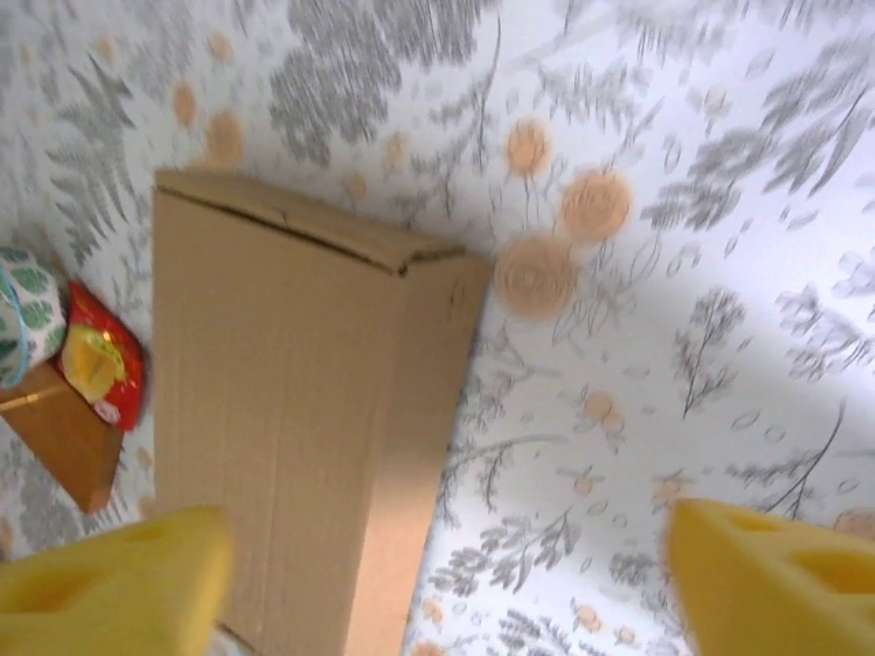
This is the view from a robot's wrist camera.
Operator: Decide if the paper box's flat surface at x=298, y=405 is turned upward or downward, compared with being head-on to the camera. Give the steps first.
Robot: Normal (right, down, forward): x=-0.49, y=0.23, z=-0.84
Result: down
